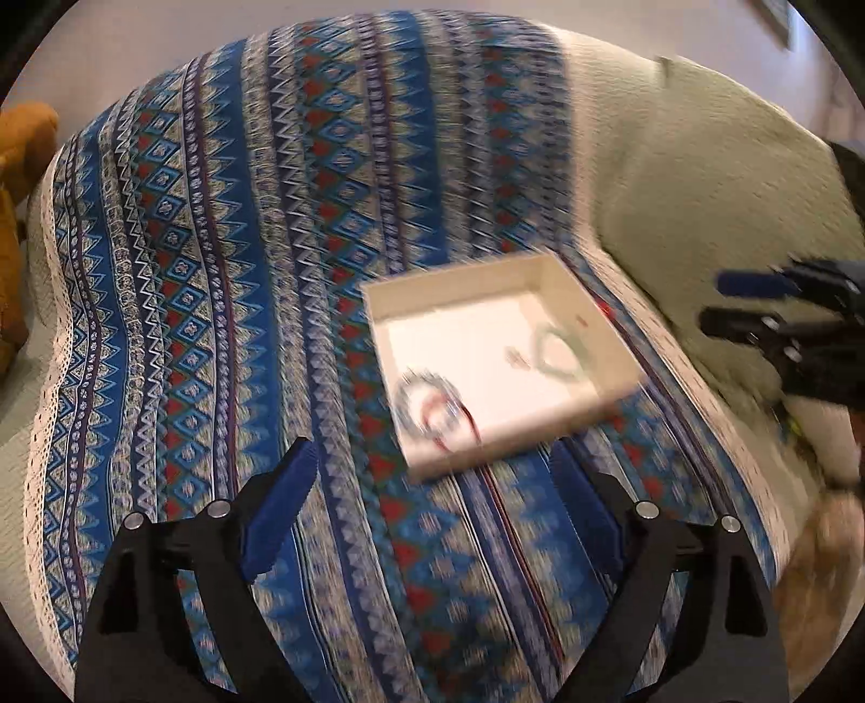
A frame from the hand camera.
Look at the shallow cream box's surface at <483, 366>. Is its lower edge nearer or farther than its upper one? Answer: nearer
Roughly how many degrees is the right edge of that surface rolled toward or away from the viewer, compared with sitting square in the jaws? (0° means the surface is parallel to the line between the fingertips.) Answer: toward by 1 degree
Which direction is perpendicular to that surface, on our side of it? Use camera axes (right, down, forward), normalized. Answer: (-0.01, -0.60, -0.80)
